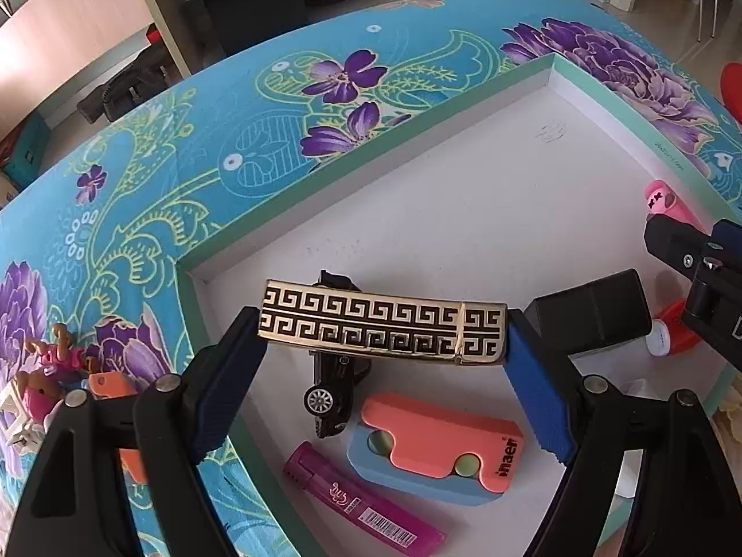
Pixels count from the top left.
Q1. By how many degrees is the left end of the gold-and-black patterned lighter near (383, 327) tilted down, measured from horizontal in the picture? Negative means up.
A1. -6

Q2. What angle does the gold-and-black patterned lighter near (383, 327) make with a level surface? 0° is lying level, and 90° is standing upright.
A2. 6°

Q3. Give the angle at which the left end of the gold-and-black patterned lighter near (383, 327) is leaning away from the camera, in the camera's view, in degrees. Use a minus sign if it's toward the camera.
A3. 0

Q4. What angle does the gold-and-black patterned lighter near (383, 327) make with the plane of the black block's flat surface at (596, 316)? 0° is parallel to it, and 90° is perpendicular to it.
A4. 12°

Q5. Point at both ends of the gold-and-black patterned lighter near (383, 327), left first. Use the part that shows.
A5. (260, 309) and (507, 336)

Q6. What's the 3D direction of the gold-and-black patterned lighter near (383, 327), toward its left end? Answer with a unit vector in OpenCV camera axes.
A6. [-0.99, -0.11, 0.06]

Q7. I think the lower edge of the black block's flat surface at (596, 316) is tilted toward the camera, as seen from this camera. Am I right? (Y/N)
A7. Y

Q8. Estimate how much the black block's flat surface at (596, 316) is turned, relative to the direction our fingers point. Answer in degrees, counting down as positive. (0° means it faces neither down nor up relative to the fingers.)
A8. -42

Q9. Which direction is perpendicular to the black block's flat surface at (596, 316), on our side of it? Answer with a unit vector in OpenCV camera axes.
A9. [-0.23, -0.27, -0.93]

